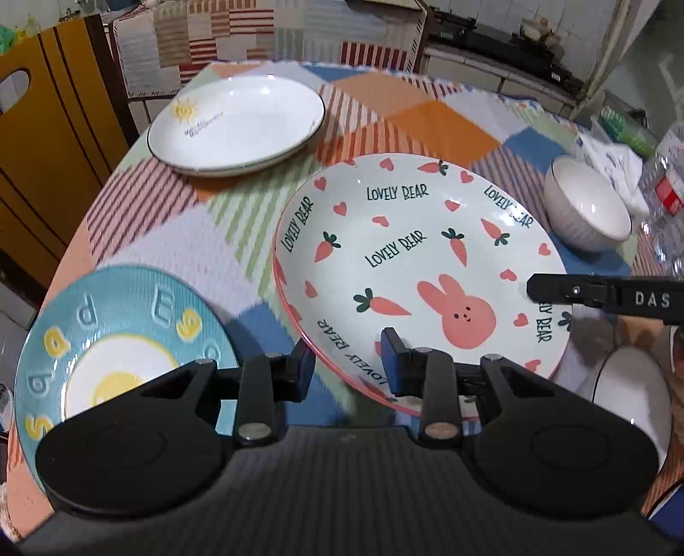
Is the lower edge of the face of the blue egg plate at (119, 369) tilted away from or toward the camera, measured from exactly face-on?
toward
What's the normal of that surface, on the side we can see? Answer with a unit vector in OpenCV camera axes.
x=0.09, y=-0.51, z=-0.86
